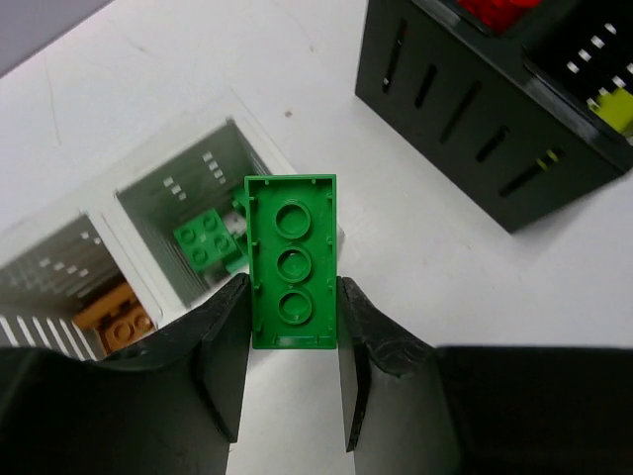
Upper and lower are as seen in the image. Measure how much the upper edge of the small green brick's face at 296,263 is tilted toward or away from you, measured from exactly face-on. toward by 9 deg
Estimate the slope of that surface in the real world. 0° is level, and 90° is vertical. 19 deg
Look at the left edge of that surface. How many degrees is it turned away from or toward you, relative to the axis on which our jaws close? 0 deg
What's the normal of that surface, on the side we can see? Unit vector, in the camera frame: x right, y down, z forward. x=0.02, y=0.10, z=-1.00
